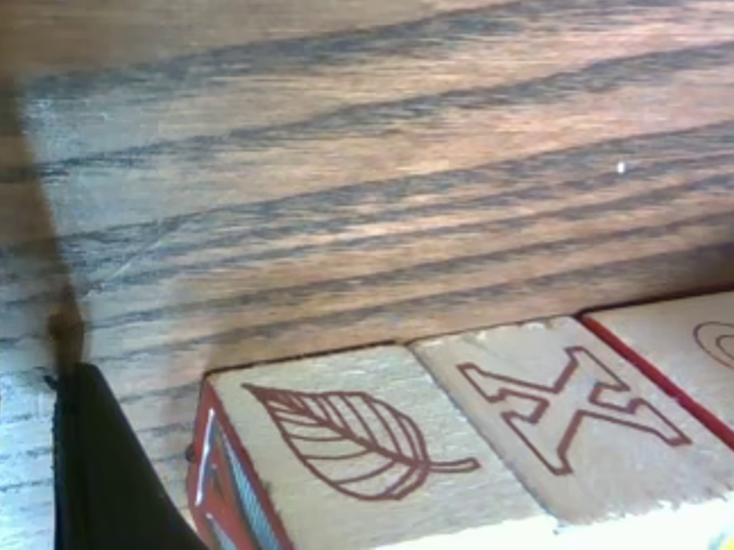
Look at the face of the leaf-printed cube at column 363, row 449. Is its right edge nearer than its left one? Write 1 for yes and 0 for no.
0
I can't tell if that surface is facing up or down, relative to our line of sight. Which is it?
up
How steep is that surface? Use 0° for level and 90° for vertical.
89°
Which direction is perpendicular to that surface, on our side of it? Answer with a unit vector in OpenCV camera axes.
(0.21, -0.78, -0.59)
